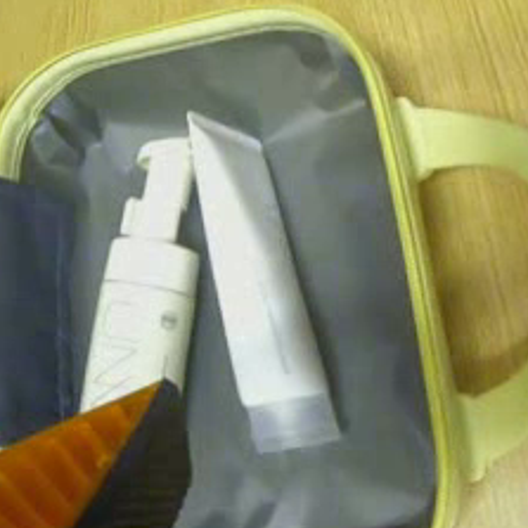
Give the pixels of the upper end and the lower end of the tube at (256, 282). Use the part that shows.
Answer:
(217, 112) and (301, 451)
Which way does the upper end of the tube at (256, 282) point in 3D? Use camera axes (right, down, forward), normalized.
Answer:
[-0.20, -0.95, 0.24]
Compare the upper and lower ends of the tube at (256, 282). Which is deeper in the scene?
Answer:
upper
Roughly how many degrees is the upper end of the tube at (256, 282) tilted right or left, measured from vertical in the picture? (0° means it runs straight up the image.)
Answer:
left by 14 degrees
